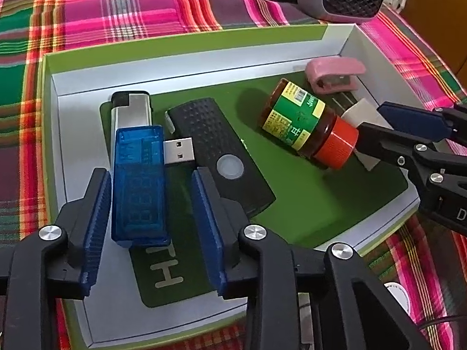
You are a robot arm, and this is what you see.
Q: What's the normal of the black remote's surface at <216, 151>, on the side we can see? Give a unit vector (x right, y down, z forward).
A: (0.31, -0.45, -0.84)
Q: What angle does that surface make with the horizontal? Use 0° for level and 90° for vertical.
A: 3 degrees
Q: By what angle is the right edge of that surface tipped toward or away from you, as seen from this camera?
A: Away by 17 degrees
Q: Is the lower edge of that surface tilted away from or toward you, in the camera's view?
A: Toward
